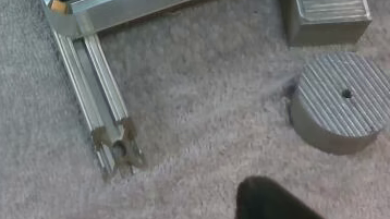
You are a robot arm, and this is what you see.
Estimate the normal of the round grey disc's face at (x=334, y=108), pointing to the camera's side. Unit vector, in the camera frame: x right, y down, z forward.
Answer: [0.09, -0.35, -0.93]
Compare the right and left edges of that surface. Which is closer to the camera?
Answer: the left edge
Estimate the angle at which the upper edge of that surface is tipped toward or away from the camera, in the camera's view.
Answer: away from the camera by 22°
